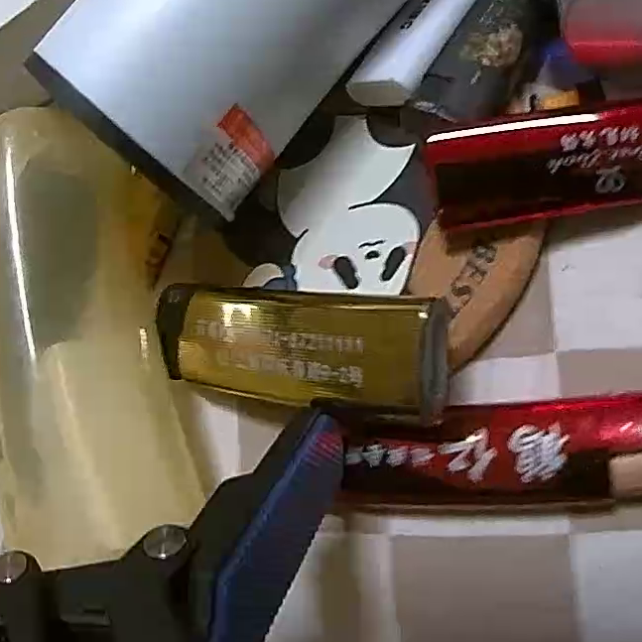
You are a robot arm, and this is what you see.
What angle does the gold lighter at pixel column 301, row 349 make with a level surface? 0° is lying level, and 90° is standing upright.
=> 1°
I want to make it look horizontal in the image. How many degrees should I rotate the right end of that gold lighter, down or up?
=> turn it 6° up
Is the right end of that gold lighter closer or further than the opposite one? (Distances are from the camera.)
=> closer
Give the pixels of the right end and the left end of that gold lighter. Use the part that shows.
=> column 449, row 361 and column 155, row 332
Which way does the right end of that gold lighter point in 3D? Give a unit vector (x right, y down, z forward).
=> (0.81, 0.04, -0.59)
